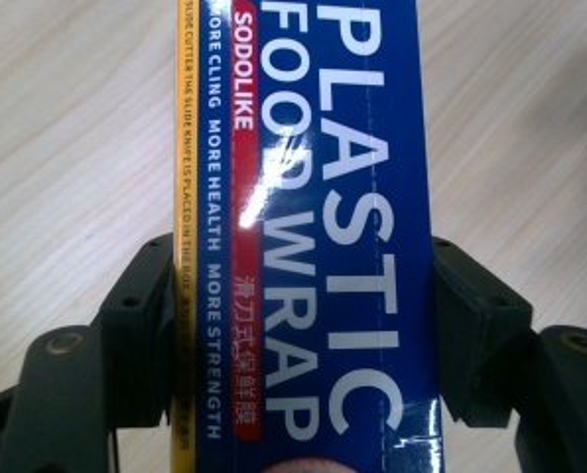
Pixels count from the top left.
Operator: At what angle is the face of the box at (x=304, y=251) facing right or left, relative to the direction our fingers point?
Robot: 3° right
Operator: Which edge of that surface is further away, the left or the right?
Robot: the right edge
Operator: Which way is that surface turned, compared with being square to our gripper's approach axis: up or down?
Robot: up
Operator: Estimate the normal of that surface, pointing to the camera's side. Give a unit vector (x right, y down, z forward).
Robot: x=0.15, y=-0.15, z=-0.98
